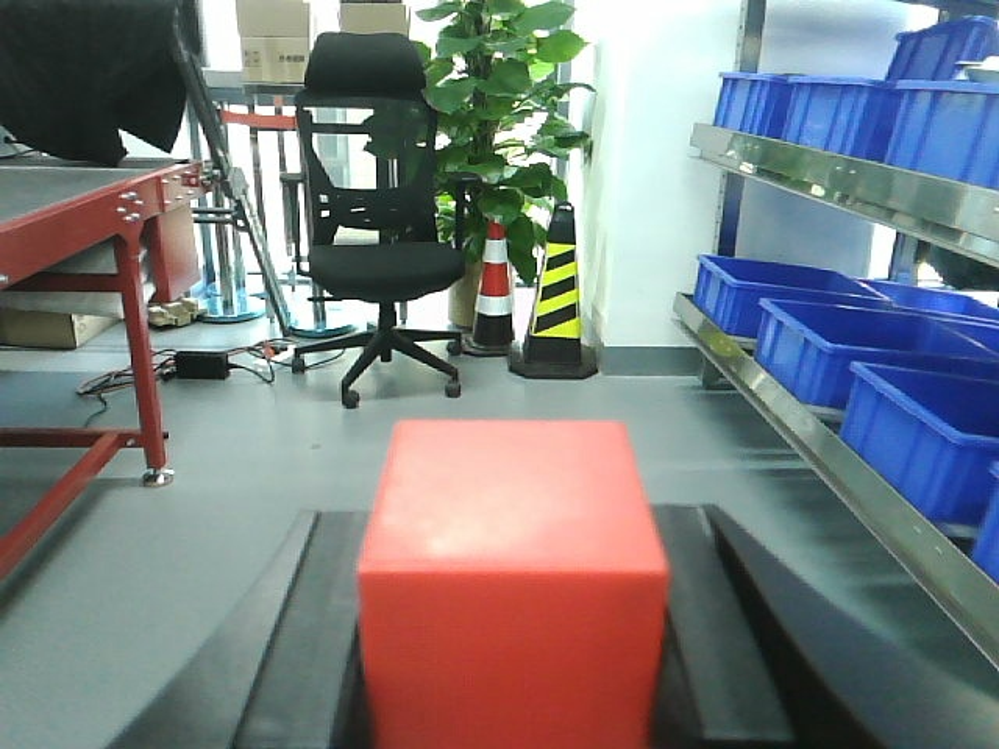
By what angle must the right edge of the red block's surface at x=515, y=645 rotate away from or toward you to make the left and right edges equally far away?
turn it toward me by 5°
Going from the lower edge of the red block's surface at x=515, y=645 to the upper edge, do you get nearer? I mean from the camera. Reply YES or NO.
YES
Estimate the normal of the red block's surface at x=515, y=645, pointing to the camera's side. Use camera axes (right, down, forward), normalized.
(0.05, 0.35, -0.94)
